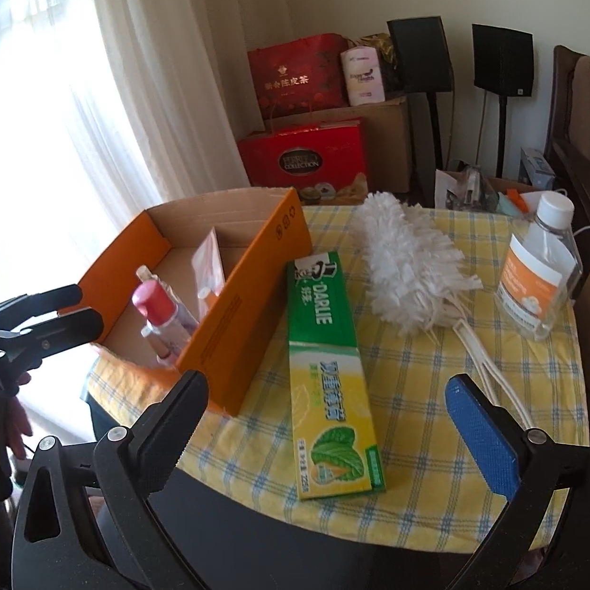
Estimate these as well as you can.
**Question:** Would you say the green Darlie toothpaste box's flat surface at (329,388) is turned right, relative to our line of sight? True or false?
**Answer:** false

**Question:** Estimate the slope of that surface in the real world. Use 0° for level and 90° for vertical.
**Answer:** 0°

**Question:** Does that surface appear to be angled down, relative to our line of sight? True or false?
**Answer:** false

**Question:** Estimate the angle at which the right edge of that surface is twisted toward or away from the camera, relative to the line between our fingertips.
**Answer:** toward by 11°

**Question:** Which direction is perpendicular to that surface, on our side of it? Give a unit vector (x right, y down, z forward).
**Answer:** x=-0.27, y=-0.67, z=-0.69

